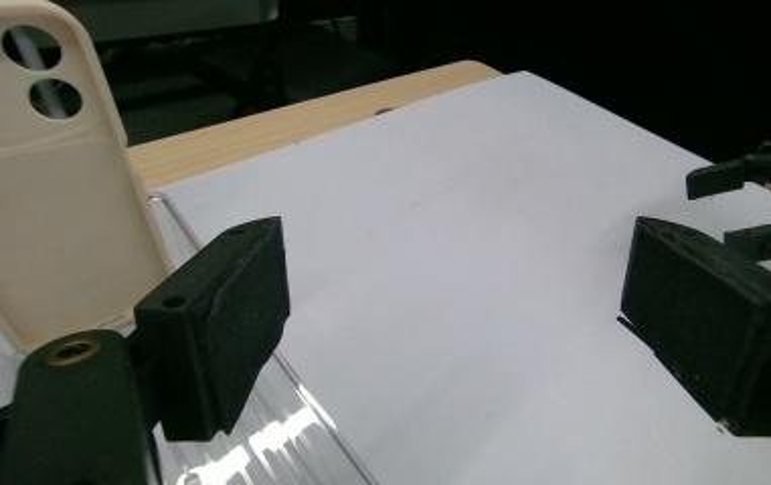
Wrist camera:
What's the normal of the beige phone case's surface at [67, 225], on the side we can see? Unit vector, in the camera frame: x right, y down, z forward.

(0.56, 0.54, -0.63)

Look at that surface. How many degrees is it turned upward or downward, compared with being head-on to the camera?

Down by 31 deg.

